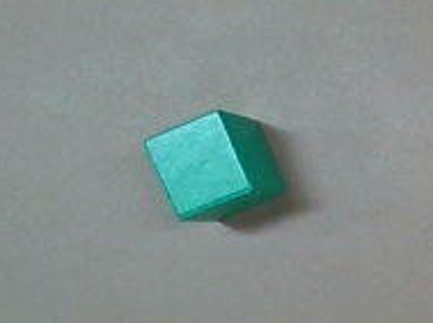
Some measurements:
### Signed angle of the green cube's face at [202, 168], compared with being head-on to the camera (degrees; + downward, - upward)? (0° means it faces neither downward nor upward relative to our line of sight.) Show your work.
Normal (right, down, forward): x=-0.45, y=-0.05, z=-0.89
Result: -3

